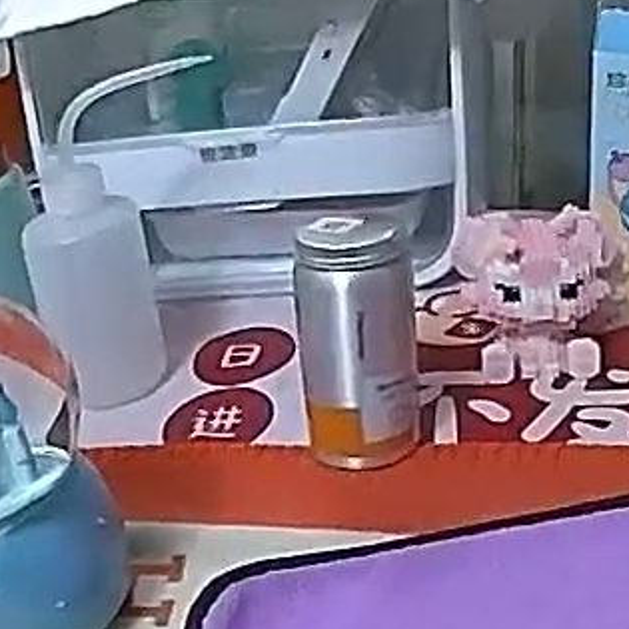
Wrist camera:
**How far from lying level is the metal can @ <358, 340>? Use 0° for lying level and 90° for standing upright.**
82 degrees

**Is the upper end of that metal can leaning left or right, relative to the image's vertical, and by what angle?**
3 degrees left

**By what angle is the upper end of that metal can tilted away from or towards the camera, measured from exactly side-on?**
21 degrees towards

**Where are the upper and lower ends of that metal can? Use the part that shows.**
<351, 212> and <365, 468>

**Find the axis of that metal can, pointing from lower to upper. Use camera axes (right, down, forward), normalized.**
(-0.08, -0.94, -0.34)

